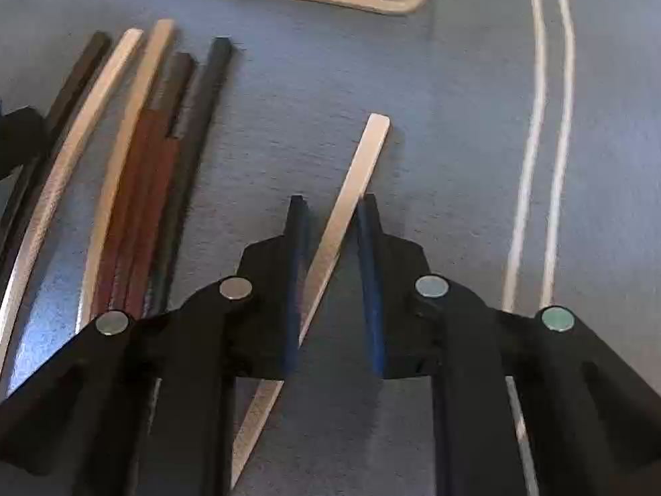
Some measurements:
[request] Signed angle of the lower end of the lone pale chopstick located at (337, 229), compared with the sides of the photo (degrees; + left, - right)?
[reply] 21
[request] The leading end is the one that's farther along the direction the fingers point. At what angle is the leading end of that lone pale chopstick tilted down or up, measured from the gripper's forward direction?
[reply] 48 deg up.
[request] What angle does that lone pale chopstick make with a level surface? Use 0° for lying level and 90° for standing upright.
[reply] 1 deg.
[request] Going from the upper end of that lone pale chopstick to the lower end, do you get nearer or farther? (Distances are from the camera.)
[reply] Nearer.
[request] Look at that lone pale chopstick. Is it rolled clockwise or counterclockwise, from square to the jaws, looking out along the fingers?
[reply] Clockwise.
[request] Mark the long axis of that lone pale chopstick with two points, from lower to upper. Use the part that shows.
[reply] (292, 342) and (381, 114)
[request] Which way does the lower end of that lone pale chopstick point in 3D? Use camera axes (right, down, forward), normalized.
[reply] (-0.36, 0.93, -0.11)
